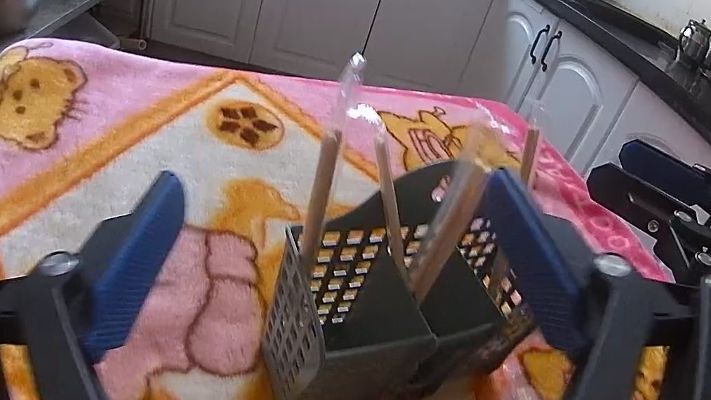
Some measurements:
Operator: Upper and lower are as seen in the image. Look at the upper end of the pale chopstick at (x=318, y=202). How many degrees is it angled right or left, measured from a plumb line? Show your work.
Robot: Ends: upper (x=332, y=129); lower (x=304, y=275)
Axis, lower to upper (right, down, forward): x=0.19, y=-0.82, z=-0.54
Up: x=0.30, y=-0.71, z=-0.64
Result: 7 degrees left
